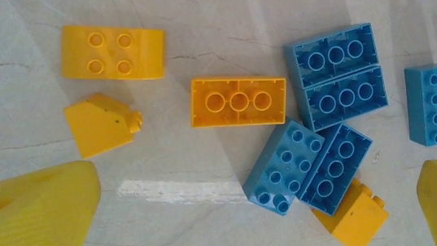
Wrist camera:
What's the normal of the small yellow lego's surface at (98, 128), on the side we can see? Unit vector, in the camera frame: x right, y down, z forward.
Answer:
(0.17, 0.24, -0.96)
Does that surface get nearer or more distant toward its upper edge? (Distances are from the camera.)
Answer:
nearer
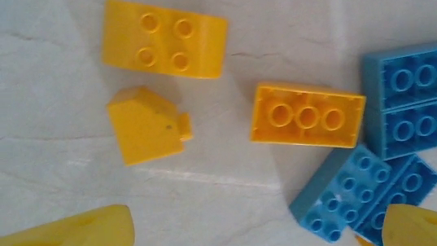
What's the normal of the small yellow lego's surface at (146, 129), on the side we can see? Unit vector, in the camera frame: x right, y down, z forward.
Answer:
(0.12, 0.30, -0.94)
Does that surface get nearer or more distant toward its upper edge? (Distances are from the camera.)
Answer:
nearer
